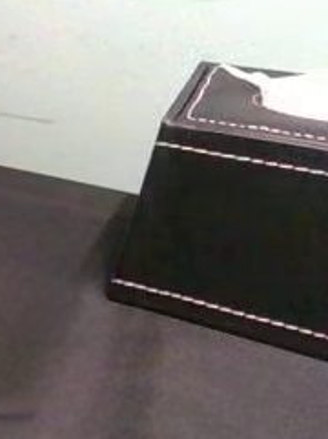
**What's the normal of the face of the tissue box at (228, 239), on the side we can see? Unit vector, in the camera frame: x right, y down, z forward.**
[-0.15, 0.37, -0.92]

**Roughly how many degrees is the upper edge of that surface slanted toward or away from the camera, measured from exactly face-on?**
Toward by 23°.

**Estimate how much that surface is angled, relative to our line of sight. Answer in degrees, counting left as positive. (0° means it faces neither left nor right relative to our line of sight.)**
6

